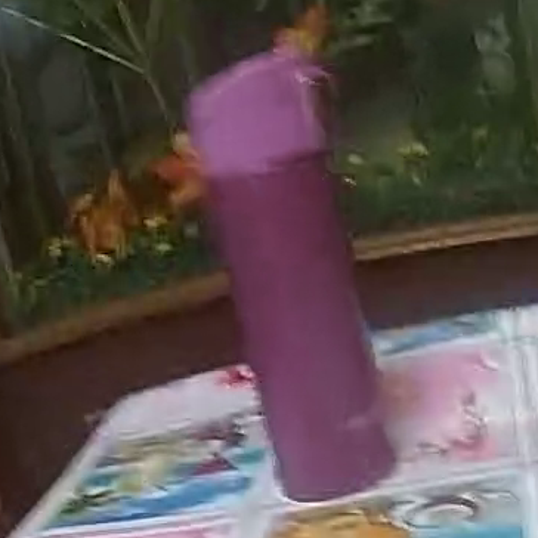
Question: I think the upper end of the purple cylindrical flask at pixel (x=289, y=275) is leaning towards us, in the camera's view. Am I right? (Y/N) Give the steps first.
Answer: Ends: upper (x=236, y=60); lower (x=347, y=494)
Axis, lower to upper (right, down, forward): [-0.26, -0.95, -0.17]
Result: Y

